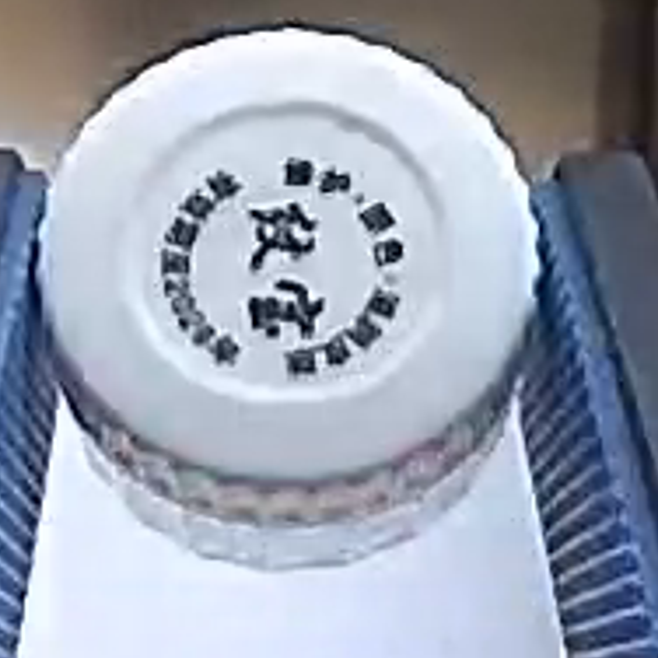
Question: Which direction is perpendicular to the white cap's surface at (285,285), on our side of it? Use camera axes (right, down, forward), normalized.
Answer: x=0.00, y=-0.29, z=-0.96

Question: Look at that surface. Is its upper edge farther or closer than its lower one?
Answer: farther

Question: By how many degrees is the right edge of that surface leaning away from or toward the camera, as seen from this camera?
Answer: 1 degree toward

